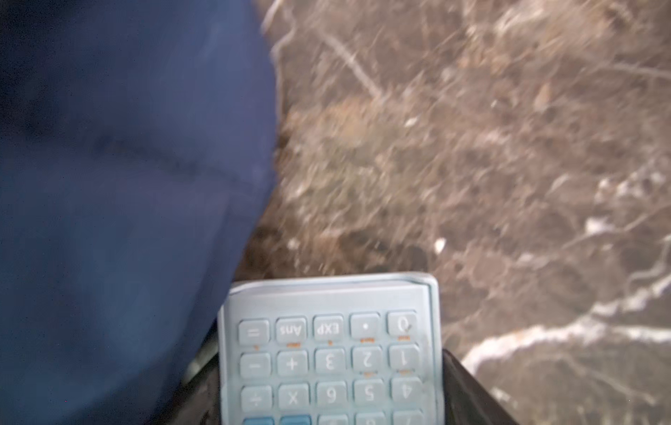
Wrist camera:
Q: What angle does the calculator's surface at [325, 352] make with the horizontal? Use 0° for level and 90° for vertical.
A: 4 degrees
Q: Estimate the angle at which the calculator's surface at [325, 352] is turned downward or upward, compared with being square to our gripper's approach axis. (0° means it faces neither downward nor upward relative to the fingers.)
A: 32 degrees up
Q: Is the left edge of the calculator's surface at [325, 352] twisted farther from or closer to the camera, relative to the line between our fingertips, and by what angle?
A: 2 degrees closer
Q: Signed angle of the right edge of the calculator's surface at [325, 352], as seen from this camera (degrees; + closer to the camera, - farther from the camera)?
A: -2
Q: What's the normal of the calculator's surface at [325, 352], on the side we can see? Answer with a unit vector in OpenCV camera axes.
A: x=0.08, y=-0.10, z=-0.99
